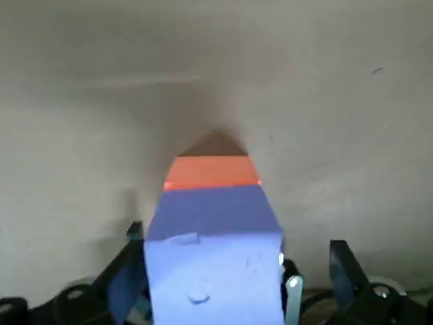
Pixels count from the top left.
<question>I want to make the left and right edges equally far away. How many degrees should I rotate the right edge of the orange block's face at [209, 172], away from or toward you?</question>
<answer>Turn it away from me by 3°</answer>
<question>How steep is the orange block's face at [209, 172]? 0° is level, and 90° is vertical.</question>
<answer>89°</answer>
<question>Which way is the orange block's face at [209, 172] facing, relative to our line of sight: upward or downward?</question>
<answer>Upward</answer>
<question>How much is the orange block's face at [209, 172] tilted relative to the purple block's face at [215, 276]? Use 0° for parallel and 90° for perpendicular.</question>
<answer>89°</answer>
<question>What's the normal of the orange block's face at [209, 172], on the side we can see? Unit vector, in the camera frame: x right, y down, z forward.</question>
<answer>(-0.01, -0.97, -0.25)</answer>
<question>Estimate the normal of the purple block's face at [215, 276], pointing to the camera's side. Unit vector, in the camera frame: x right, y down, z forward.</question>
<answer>(0.01, 0.23, -0.97)</answer>
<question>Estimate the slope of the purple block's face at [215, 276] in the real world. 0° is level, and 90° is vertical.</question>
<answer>2°</answer>
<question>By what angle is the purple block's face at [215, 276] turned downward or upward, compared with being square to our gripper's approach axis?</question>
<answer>Downward by 2°</answer>
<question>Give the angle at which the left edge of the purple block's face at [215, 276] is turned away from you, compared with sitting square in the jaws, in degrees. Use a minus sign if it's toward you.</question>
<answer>-8</answer>
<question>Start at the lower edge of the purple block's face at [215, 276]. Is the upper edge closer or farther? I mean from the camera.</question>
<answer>Closer</answer>
